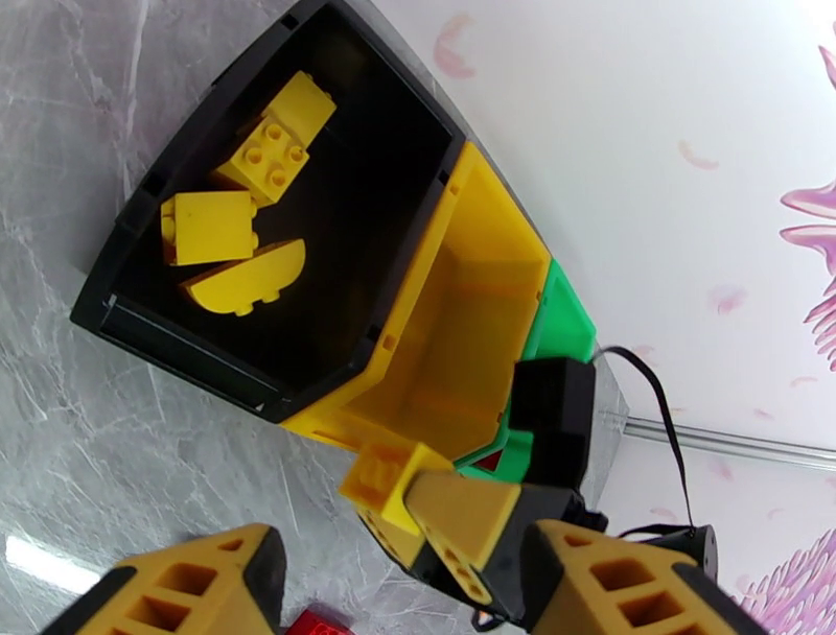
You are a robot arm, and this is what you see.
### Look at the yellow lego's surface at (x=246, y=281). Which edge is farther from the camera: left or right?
The right edge.

